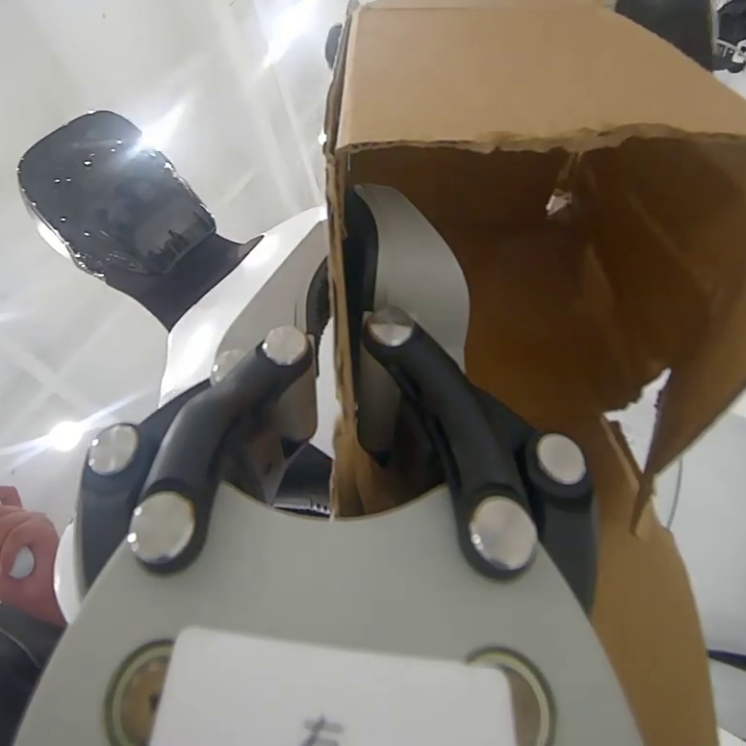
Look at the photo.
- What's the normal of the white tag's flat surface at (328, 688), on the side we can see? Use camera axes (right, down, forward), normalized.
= x=0.08, y=-0.44, z=-0.90
